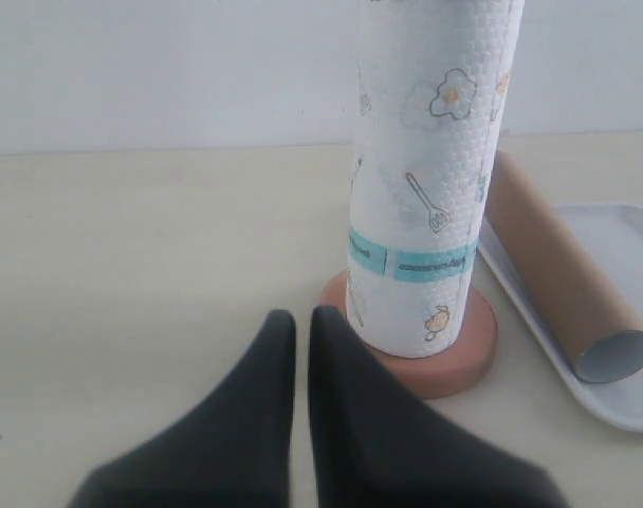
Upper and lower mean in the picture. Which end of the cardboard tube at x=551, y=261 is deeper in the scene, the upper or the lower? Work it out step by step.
Ends: upper x=486, y=159; lower x=624, y=377
Axis, lower to upper (right, down, forward): (-0.07, -0.65, 0.75)
Result: upper
